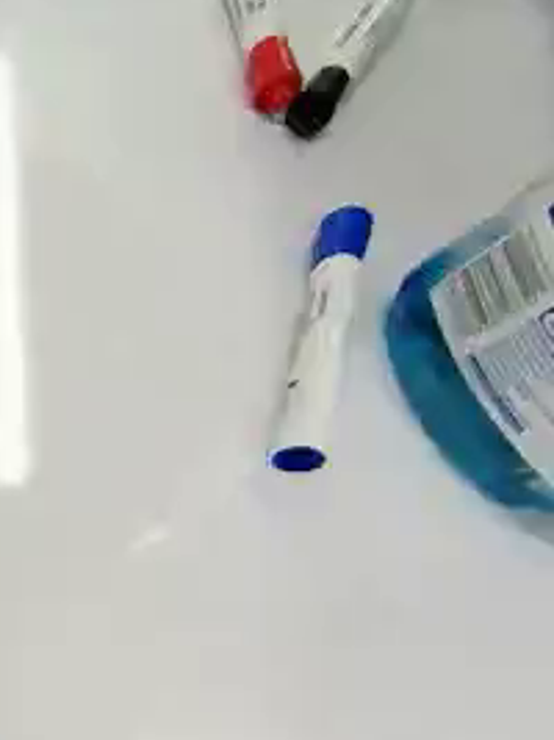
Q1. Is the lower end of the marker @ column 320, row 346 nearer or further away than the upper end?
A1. Nearer

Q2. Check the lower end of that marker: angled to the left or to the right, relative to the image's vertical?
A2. To the left

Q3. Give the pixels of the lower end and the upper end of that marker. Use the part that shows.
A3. column 291, row 472 and column 348, row 207

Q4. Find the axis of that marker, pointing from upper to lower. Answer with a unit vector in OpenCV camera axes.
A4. (-0.08, 0.75, -0.66)

